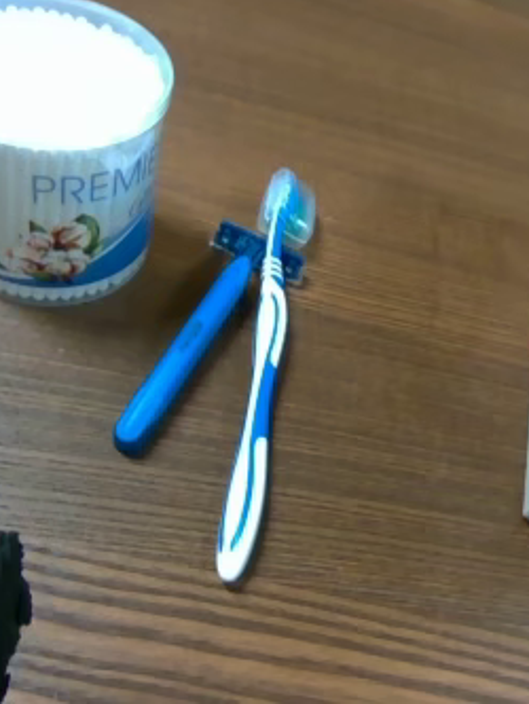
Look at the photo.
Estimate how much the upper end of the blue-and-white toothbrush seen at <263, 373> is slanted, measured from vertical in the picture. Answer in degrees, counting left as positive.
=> -7
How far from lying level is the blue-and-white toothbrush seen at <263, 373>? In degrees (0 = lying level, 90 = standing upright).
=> 4 degrees
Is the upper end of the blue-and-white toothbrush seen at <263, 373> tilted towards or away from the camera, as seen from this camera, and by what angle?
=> away from the camera by 36 degrees
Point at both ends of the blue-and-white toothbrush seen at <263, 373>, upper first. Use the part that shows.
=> <290, 170> and <236, 585>
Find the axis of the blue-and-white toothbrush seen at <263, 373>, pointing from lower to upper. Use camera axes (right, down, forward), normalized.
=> [0.11, -0.82, 0.56]
